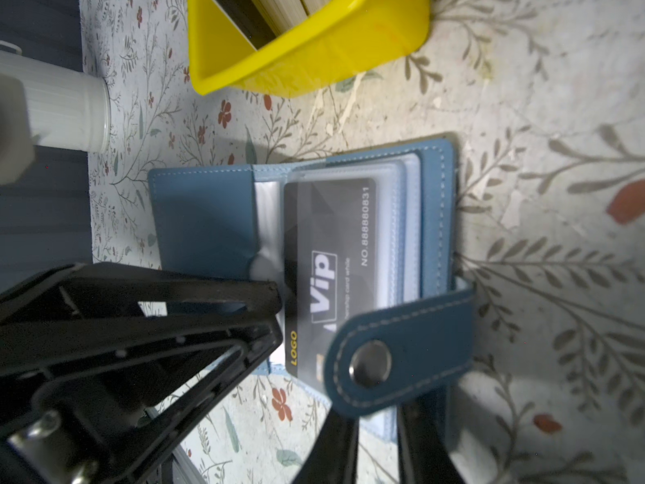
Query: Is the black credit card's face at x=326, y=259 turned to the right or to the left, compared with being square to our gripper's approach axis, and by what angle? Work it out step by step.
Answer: Normal (right, down, forward): [-0.73, 0.06, -0.68]
Fingers: [0.19, -0.47, 0.86]
Result: Left by 37°.
